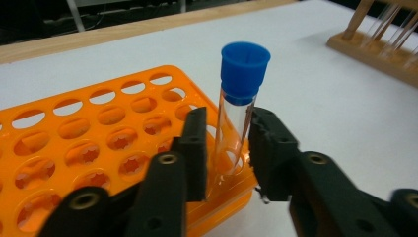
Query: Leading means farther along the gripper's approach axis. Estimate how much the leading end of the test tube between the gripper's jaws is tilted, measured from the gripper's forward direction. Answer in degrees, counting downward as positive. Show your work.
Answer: Ends: lower (223, 175); upper (247, 42)
Axis, upper to lower (right, down, forward): (-0.05, 0.72, 0.70)
Fingers: (0.00, -0.32, 0.95)
Result: 64
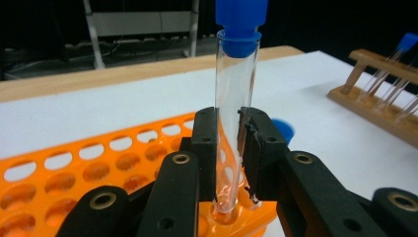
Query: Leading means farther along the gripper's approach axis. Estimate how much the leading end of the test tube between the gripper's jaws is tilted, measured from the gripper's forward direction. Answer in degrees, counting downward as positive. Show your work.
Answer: Ends: lower (224, 213); upper (238, 31)
Axis, upper to lower (right, down, forward): (0.00, 0.79, 0.61)
Fingers: (0.00, -0.32, 0.95)
Result: 71
